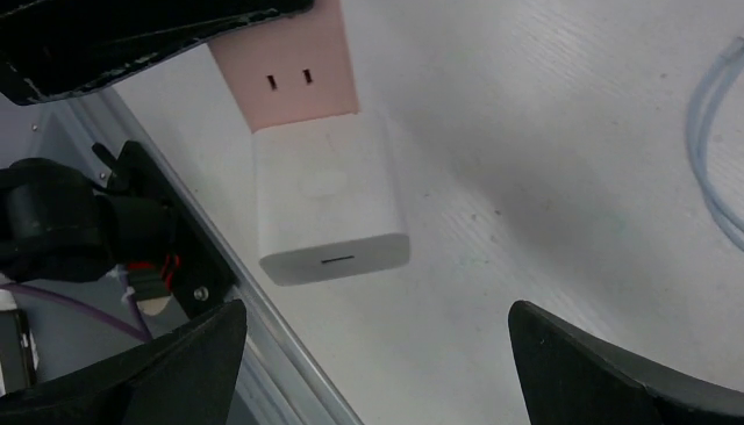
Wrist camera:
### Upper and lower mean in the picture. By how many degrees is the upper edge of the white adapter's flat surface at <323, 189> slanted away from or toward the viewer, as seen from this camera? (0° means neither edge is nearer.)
Away by 28 deg.

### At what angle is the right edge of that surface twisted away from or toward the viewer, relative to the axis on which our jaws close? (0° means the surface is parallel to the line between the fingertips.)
Toward by 4 deg.

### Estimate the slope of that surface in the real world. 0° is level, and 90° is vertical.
36 deg.

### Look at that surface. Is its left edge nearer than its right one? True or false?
False.

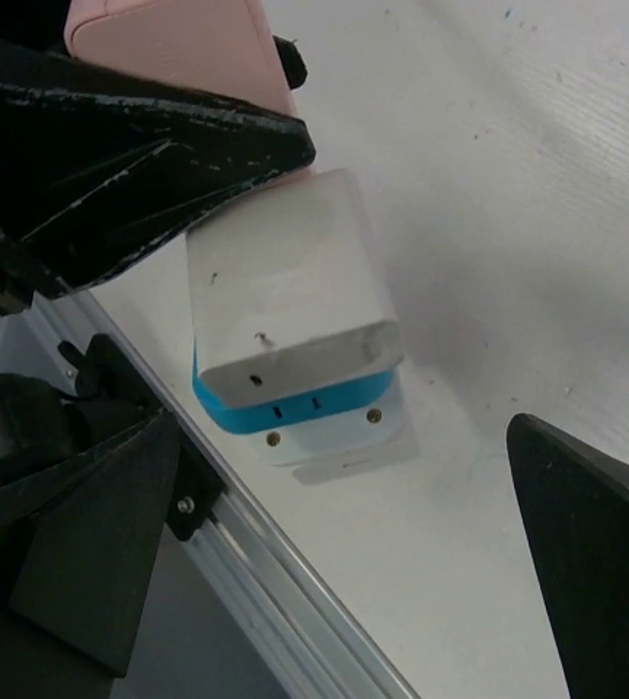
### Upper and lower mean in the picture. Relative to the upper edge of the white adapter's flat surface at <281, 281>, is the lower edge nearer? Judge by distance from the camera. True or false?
True.

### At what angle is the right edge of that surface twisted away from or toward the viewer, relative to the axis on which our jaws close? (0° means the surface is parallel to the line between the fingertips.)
Toward by 11 deg.

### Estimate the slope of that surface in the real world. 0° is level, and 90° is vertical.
33 deg.

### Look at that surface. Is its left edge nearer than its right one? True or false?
False.

